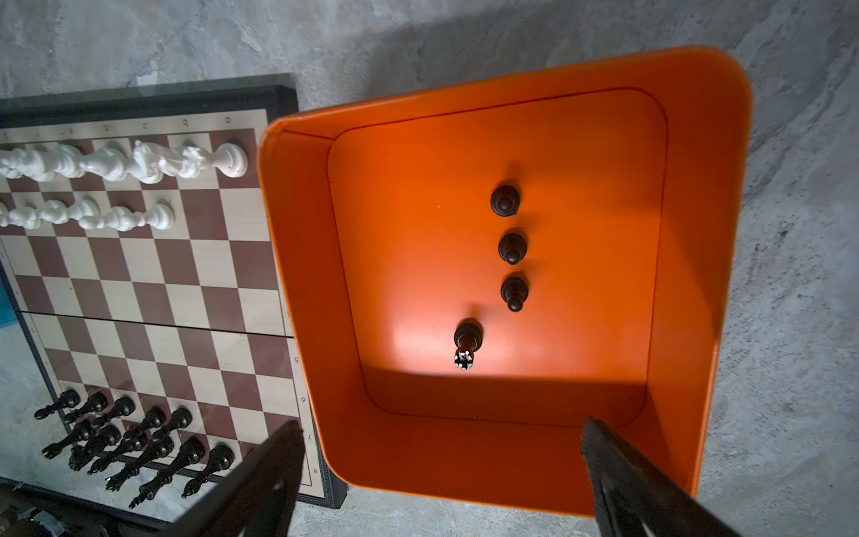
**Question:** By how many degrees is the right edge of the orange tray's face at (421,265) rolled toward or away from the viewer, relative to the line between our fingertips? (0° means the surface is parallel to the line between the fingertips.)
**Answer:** 12 degrees toward.

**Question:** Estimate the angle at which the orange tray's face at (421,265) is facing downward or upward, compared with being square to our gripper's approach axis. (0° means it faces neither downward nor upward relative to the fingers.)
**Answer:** 11 degrees up.

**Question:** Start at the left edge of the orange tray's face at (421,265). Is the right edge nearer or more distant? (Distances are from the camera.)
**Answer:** Nearer.

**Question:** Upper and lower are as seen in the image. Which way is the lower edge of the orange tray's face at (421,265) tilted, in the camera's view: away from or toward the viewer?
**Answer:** Away.

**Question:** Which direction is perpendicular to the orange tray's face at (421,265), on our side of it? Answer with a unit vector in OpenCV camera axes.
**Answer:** x=-0.24, y=0.28, z=-0.93

